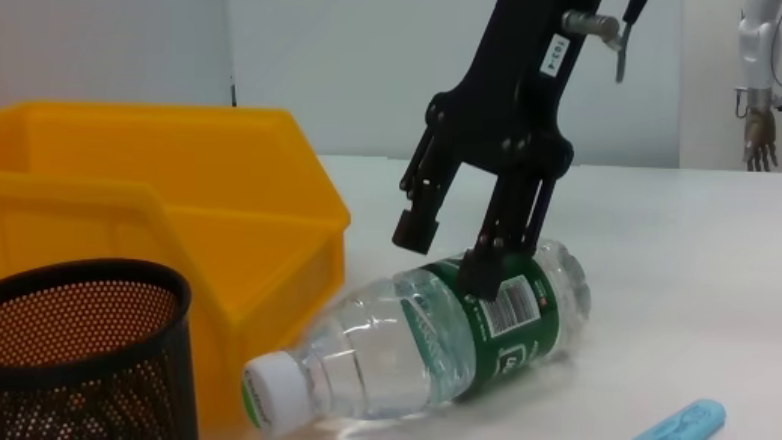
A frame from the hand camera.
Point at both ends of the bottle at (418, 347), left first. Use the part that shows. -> (245, 399) and (593, 296)
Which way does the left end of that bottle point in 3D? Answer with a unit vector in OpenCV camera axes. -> x=-0.87, y=0.20, z=-0.44
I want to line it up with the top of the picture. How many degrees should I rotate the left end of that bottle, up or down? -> turn it up by 17°
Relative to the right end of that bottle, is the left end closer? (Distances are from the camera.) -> yes
